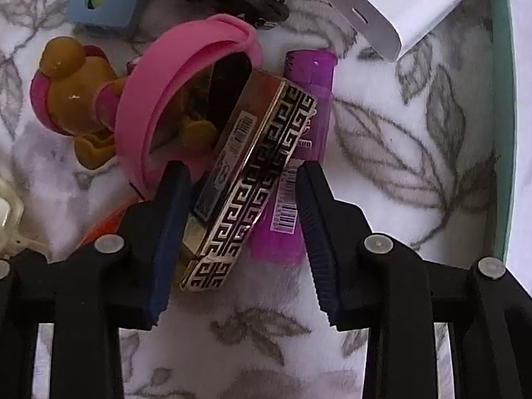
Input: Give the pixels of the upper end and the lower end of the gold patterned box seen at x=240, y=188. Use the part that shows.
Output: x=289, y=80 and x=189, y=293
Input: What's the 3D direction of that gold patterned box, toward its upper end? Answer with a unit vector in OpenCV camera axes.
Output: (0.41, -0.89, -0.20)
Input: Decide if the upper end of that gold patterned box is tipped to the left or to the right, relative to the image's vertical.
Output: Right
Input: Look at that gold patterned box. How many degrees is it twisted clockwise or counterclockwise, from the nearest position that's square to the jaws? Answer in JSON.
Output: {"direction": "CW", "degrees": 25}
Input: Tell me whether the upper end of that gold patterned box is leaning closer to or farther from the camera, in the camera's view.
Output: Closer
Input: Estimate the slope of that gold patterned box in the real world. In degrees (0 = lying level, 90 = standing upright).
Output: 10 degrees
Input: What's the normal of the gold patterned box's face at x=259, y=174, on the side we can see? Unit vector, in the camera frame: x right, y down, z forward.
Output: (0.57, 0.44, -0.69)
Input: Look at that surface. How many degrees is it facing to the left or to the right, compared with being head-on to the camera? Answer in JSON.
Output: {"direction": "right", "degrees": 37}
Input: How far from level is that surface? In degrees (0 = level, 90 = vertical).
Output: 53 degrees
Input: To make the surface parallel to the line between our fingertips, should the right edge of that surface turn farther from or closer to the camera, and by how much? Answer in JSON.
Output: {"turn": "closer", "degrees": 31}
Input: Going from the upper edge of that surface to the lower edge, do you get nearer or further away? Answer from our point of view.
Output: Further away
